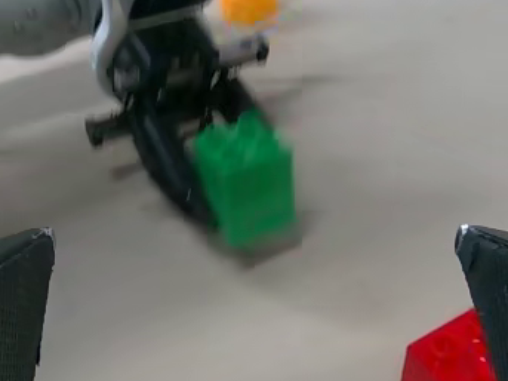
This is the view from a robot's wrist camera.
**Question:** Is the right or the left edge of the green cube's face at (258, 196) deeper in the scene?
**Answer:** The right edge

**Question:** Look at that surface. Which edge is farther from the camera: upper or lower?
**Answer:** The lower edge

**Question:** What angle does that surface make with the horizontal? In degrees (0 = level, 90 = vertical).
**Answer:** 86 degrees

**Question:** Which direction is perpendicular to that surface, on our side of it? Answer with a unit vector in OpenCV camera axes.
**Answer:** x=0.41, y=0.53, z=-0.74

